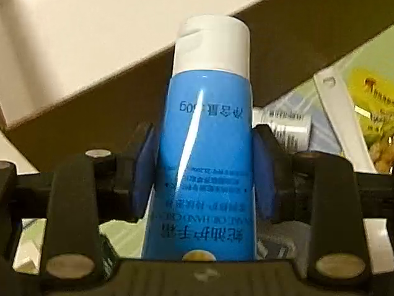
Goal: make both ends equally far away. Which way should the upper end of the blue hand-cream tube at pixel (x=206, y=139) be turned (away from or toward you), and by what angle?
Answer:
Turn it toward me by 26 degrees.
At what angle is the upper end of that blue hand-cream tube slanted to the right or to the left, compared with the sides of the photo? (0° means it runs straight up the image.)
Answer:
To the right by 5 degrees.
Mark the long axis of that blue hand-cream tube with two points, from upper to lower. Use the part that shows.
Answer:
(x=216, y=15) and (x=195, y=263)
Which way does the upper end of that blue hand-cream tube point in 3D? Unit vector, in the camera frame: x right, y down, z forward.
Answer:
(0.08, -0.92, 0.39)
